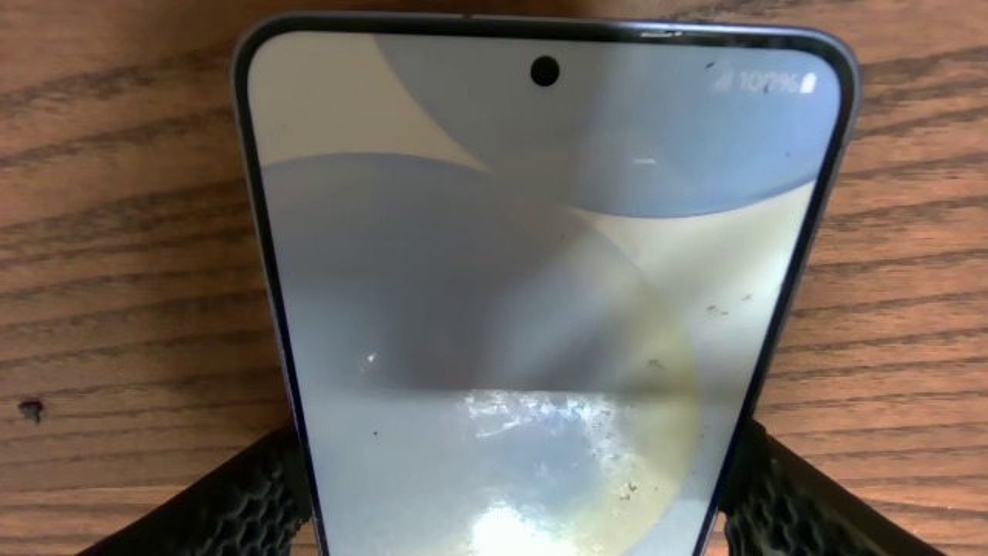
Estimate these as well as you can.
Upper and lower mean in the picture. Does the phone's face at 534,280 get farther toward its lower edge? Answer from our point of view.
Yes
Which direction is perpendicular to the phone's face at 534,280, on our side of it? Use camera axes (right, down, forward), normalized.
[-0.02, 0.47, -0.88]
